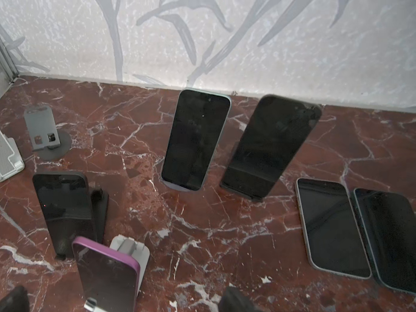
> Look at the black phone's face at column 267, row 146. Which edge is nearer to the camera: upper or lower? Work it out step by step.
Normal (right, down, forward): (-0.18, 0.43, -0.88)
Result: Upper
